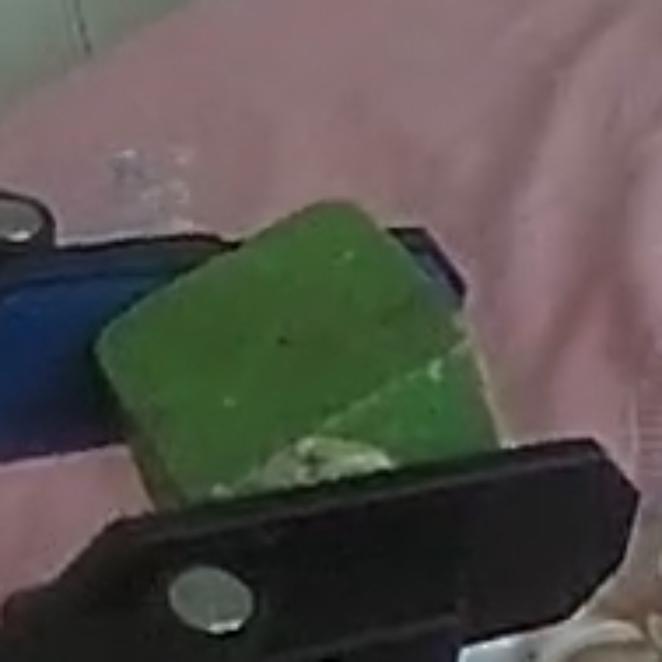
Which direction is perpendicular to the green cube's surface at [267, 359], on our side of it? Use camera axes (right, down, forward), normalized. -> x=-0.27, y=-0.76, z=-0.59
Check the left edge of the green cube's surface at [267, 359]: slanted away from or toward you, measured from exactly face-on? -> Away
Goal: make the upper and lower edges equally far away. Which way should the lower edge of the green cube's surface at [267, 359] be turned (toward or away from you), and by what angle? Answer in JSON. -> {"turn": "away", "degrees": 51}
